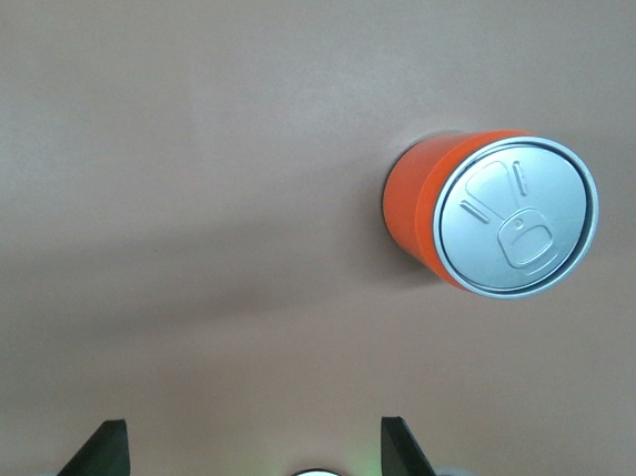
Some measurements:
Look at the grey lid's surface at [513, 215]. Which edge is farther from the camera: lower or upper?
lower
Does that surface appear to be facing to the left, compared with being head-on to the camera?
no
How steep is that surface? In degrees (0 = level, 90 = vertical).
1 degree
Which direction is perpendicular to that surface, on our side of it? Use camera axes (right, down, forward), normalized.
[0.08, 0.20, -0.98]
